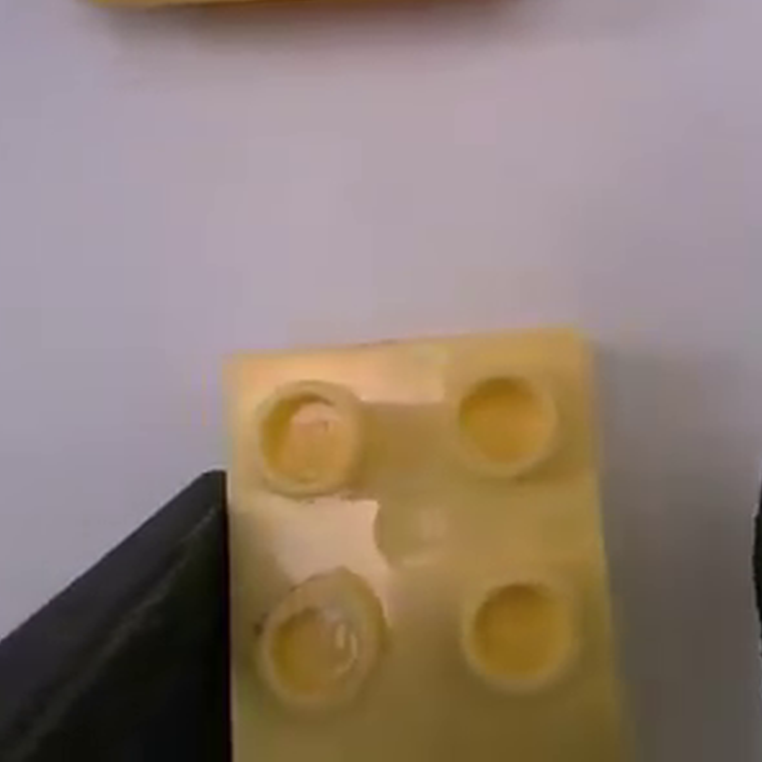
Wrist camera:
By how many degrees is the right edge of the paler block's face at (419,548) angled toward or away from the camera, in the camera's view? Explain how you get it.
Normal (right, down, forward): x=-0.08, y=-0.07, z=-0.99
Result: 2 deg toward.

